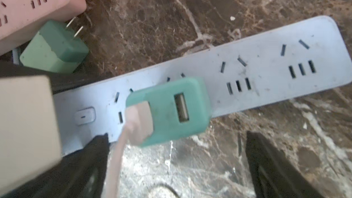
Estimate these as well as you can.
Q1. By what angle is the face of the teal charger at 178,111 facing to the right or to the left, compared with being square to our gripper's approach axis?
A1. left by 11°

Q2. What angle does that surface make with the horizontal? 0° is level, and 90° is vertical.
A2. 3°

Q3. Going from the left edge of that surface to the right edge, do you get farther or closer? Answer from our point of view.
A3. closer

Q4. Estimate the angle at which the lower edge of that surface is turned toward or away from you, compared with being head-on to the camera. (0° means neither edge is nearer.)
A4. away by 10°

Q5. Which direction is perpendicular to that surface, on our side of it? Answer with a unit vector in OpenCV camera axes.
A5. [-0.16, 0.11, -0.98]

